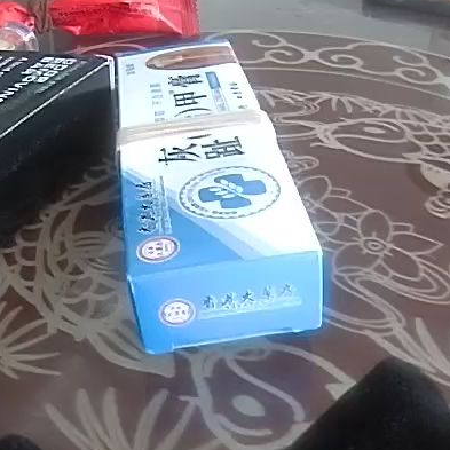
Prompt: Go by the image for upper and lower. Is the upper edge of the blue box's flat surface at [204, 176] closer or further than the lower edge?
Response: Further.

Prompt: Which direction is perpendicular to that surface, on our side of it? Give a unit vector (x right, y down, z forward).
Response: [-0.06, -0.82, -0.57]

